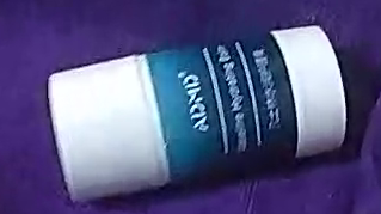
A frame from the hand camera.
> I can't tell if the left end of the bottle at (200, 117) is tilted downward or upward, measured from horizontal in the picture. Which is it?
Down.
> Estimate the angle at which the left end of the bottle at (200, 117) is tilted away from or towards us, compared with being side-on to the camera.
5 deg towards.
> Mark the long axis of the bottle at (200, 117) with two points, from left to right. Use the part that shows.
(53, 147) and (347, 89)
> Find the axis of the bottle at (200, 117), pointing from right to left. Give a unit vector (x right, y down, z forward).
[-0.98, 0.19, -0.08]
